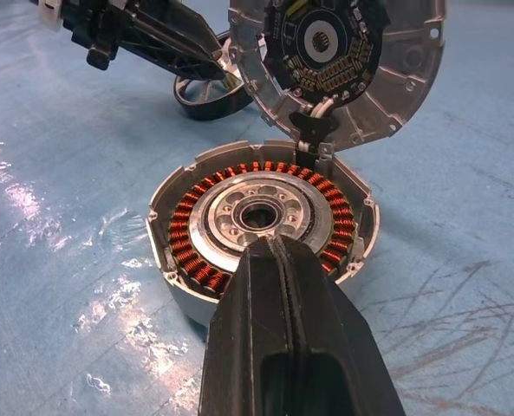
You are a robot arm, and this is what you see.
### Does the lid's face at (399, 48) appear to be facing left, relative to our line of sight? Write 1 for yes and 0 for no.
1

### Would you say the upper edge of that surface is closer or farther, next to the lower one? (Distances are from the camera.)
Closer.

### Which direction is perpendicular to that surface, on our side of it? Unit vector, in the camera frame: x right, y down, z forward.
[-0.71, 0.46, -0.53]

